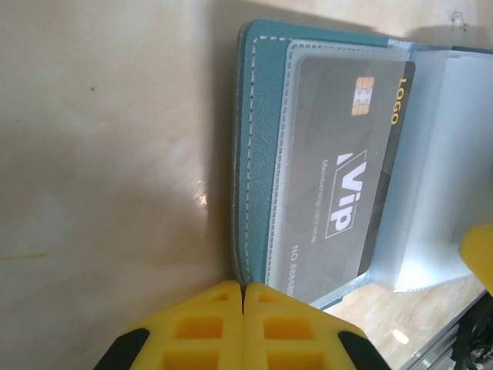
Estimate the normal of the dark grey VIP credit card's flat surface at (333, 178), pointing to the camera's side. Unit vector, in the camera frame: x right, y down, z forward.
[0.57, 0.32, -0.75]
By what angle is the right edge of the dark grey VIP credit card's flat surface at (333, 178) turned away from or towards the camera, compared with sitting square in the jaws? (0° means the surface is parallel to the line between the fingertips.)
away from the camera by 35°
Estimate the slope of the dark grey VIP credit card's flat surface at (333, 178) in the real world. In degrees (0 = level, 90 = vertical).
3°
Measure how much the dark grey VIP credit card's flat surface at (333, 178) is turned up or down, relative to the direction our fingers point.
up by 3°
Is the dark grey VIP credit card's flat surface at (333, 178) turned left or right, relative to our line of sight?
right
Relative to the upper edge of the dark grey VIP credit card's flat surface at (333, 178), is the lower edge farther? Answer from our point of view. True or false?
true
